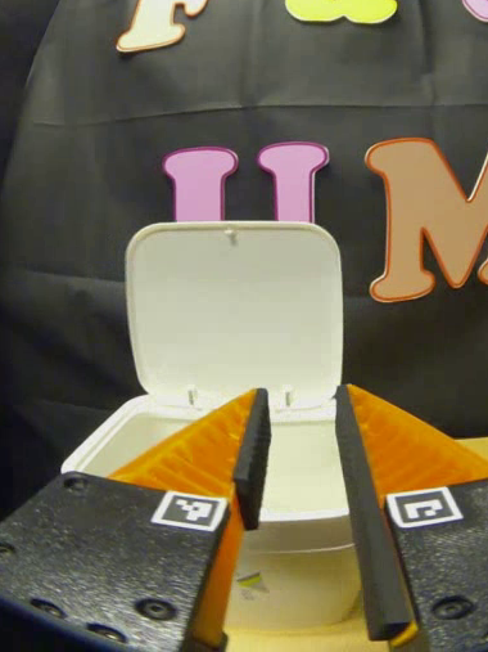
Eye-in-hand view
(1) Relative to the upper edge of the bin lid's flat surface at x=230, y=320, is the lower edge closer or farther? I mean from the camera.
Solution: farther
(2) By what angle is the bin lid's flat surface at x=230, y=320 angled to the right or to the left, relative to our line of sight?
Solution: 7° to the left
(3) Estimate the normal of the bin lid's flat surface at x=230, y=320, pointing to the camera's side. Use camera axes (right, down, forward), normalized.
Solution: x=-0.08, y=0.37, z=-0.92
